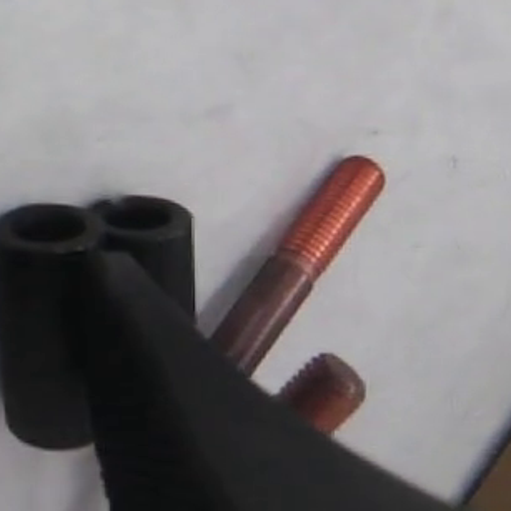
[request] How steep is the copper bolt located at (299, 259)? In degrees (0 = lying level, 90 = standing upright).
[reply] 4 degrees
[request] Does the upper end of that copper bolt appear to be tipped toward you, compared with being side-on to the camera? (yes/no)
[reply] no
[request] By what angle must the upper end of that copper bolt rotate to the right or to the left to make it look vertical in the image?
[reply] turn it left by 35 degrees
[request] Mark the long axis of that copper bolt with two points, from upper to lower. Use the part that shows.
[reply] (369, 159) and (229, 359)
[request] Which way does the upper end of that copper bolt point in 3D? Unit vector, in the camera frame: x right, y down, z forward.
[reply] [0.55, -0.76, 0.34]
